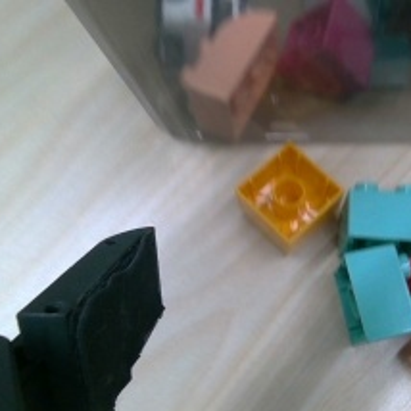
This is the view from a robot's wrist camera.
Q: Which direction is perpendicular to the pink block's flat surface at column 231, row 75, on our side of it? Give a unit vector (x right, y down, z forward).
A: x=-0.06, y=0.96, z=-0.28
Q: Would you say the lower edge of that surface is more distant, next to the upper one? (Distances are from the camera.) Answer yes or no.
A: yes
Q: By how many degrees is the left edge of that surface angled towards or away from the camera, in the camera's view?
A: 6 degrees away from the camera
